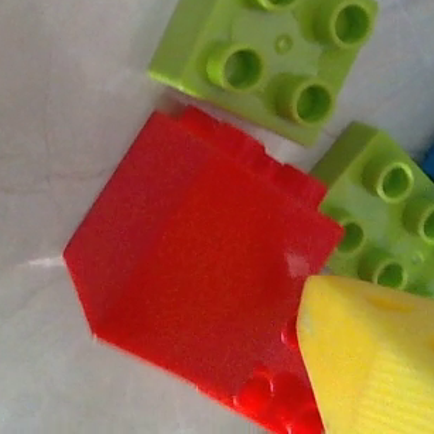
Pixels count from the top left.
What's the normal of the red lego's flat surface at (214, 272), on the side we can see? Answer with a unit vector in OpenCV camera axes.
x=0.39, y=0.30, z=-0.87
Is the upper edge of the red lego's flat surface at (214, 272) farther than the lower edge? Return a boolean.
false
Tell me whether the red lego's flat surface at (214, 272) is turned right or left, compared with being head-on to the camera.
right
